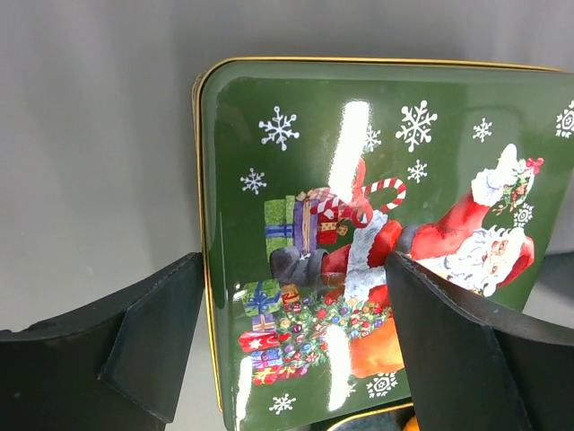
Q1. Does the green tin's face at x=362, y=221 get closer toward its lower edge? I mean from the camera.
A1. No.

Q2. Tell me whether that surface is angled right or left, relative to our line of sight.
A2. Right.

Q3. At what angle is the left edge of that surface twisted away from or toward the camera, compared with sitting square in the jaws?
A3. 17 degrees toward.

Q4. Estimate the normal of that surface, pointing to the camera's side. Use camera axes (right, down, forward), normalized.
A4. (0.27, 0.35, -0.90)

